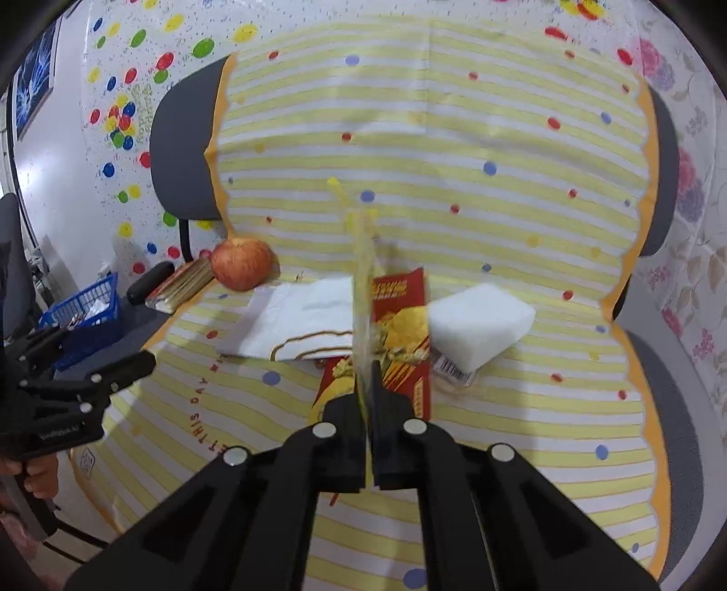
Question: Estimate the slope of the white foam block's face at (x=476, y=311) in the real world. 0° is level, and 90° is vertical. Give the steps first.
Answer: Normal (right, down, forward): (0.01, -0.83, -0.56)
Up: (-0.04, -0.83, -0.56)
Result: 3 deg.

